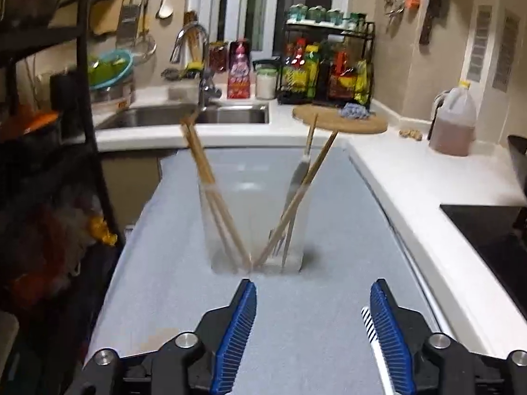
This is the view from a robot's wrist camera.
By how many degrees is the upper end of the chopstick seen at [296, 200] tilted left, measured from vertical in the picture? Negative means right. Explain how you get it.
Ends: upper [336, 131]; lower [257, 269]
Result: -30
